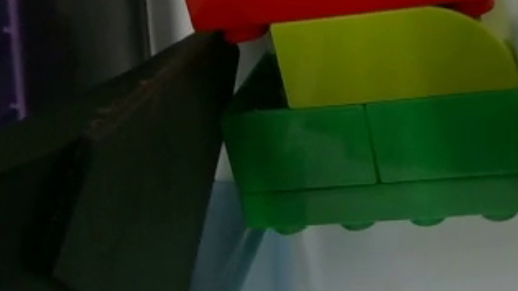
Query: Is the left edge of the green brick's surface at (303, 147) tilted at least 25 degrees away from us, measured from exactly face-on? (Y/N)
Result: N
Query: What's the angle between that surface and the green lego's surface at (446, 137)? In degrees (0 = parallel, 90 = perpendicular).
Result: 1 degree
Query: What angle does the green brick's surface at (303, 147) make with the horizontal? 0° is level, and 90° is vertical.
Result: 1 degree
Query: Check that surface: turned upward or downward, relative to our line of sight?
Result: Downward
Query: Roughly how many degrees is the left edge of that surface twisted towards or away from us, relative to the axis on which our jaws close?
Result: Away from us by 4 degrees
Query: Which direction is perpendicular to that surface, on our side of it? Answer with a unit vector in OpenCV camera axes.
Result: [-0.27, 0.53, -0.80]
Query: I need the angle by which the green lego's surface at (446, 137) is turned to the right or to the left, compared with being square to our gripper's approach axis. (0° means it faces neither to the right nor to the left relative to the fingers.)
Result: To the left by 7 degrees
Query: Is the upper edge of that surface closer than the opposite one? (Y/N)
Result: Y
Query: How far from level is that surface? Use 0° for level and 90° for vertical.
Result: 0 degrees
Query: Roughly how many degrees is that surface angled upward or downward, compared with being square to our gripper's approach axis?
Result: Upward by 33 degrees
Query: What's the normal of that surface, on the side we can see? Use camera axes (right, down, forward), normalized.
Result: [-0.29, 0.53, -0.79]
